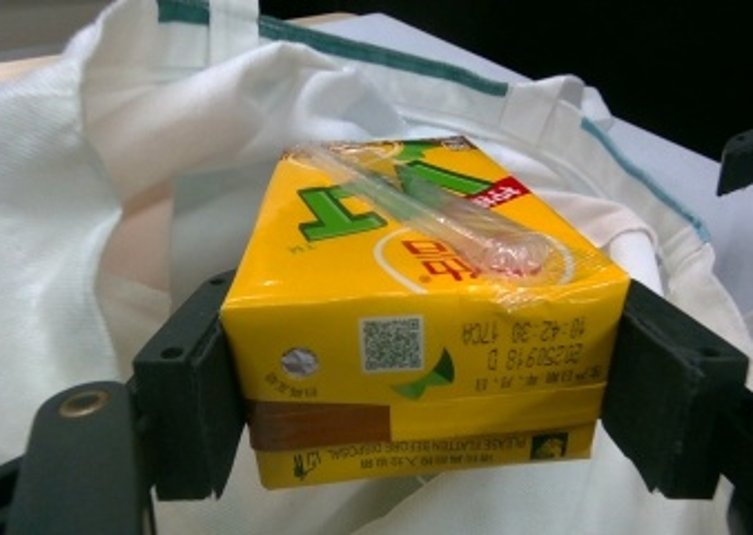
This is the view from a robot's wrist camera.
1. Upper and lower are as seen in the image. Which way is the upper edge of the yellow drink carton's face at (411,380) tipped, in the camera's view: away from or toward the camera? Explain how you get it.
Normal (right, down, forward): (0.07, 0.37, -0.93)
Result: Toward the camera
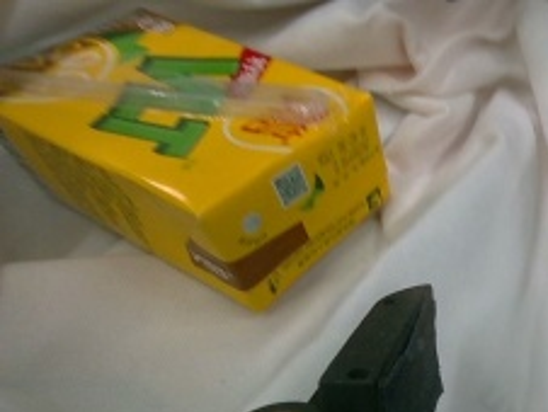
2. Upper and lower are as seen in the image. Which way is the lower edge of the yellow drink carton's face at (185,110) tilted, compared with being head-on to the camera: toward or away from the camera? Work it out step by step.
Normal (right, down, forward): (-0.25, -0.73, -0.63)
Result: Toward the camera
